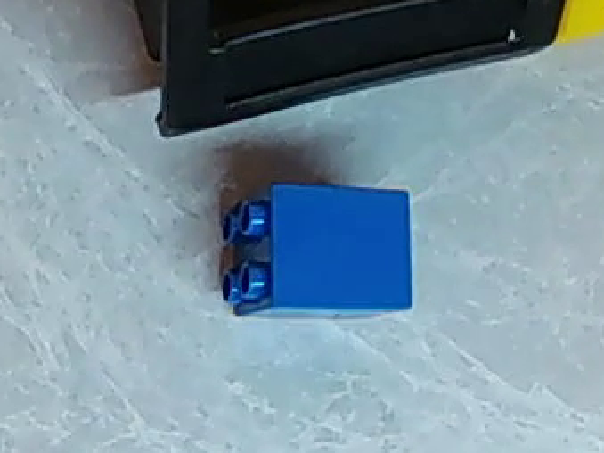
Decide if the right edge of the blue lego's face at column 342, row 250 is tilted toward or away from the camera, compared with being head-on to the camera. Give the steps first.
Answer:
Normal (right, down, forward): (0.32, -0.12, -0.94)
Result: away from the camera
